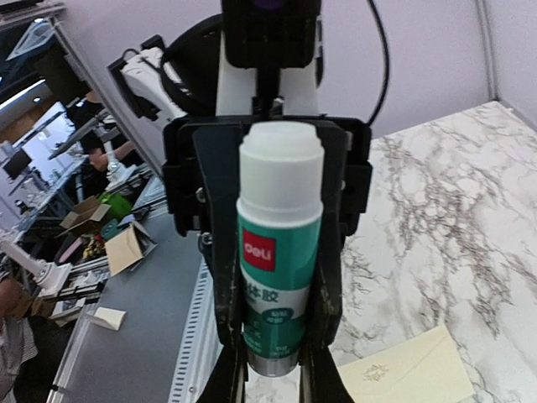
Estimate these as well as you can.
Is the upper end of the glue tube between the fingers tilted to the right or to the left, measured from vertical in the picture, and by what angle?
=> 3° to the right
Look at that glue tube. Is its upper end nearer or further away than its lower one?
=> nearer
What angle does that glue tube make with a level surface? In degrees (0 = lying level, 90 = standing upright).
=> 60°
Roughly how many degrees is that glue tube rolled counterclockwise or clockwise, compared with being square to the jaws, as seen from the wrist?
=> 2° clockwise
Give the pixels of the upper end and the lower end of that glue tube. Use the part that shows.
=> (283, 121) and (269, 376)
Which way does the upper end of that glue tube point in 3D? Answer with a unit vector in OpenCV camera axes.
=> [0.03, -0.91, -0.41]
